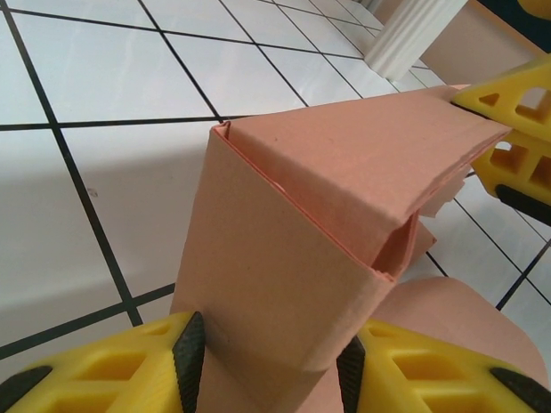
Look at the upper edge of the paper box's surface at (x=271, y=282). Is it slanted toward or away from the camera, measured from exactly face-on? toward
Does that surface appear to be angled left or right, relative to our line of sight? left
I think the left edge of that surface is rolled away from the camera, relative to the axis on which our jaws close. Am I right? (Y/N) Y
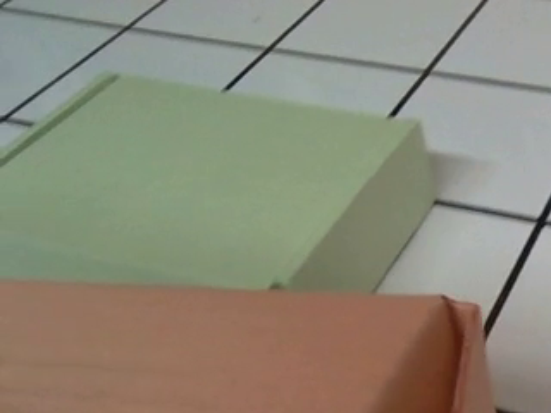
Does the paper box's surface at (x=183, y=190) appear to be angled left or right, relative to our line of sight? left
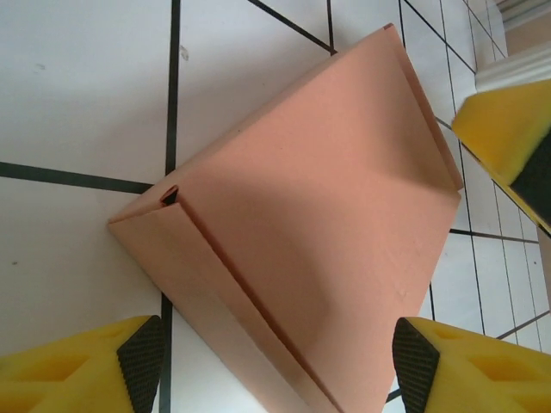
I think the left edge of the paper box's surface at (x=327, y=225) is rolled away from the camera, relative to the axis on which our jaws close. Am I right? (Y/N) N
